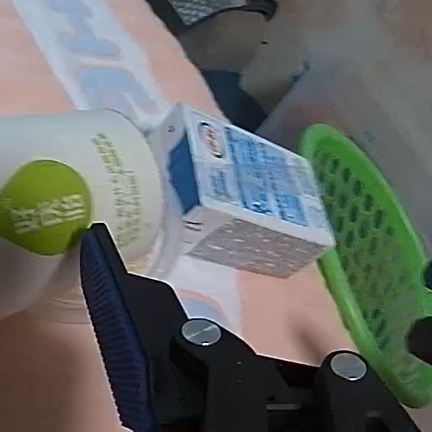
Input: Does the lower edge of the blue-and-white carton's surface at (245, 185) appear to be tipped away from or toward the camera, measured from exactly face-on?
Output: Toward the camera
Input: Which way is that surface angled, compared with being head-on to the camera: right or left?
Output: Right
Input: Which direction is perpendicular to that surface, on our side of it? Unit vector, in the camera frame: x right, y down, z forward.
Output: x=0.66, y=-0.47, z=-0.59
